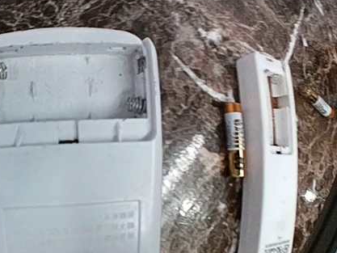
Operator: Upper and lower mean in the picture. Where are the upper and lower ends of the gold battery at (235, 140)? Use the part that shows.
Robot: (231, 102) and (237, 177)
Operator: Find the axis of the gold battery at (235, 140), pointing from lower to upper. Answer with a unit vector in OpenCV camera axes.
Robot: [-0.07, -0.99, 0.10]
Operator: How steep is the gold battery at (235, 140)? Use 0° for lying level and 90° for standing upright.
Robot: 1 deg
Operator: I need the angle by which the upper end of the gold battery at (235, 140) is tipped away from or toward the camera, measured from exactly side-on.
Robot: 2 deg away
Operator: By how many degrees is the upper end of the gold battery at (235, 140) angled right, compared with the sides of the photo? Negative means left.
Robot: -4
